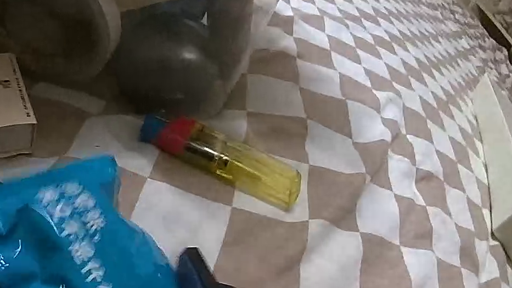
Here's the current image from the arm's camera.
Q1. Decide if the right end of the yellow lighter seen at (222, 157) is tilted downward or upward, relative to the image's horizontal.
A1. Down

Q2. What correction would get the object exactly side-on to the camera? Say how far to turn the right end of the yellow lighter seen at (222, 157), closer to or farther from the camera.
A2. Turn it closer to the camera by 7°

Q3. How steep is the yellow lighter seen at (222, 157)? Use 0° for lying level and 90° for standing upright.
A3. 1°

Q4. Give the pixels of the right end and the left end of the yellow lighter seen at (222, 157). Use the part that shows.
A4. (299, 196) and (143, 119)

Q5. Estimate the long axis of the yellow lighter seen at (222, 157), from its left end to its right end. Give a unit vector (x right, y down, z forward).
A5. (0.88, 0.43, 0.19)

